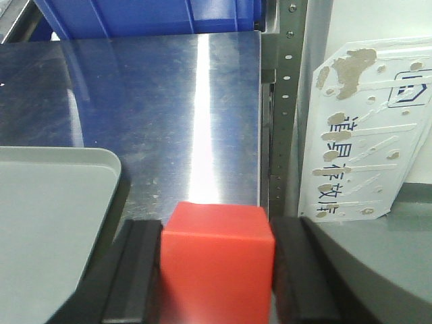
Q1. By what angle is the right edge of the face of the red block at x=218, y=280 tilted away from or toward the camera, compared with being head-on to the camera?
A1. 2 deg away

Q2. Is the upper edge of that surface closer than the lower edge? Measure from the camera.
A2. yep

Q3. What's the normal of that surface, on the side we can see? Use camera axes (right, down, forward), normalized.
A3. x=0.02, y=0.16, z=-0.99

